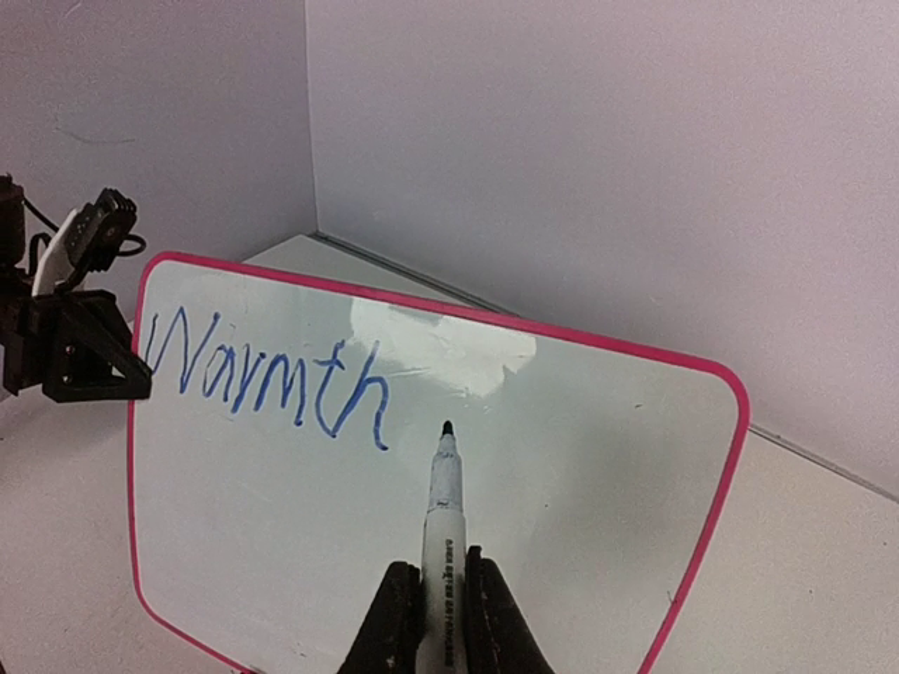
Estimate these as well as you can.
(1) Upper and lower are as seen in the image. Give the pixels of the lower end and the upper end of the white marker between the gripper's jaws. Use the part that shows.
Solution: (x=444, y=673) and (x=446, y=421)
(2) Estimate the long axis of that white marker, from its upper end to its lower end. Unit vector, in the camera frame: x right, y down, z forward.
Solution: x=0.00, y=0.33, z=-0.95
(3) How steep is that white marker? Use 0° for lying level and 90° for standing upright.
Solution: 18°.
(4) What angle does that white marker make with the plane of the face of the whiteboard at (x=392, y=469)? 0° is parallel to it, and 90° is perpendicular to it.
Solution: 70°.
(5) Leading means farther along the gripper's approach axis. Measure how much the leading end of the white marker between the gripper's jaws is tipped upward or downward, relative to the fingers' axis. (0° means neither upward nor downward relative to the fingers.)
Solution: Downward by 7°.
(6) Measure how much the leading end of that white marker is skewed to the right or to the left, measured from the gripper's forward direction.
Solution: To the right by 1°.
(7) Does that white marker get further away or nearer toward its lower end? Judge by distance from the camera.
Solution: Nearer.
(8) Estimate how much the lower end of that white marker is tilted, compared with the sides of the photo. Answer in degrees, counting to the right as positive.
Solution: 0
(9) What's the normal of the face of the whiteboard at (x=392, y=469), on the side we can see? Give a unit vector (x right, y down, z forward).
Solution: x=-0.22, y=0.06, z=-0.97
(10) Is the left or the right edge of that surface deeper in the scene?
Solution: The left edge.
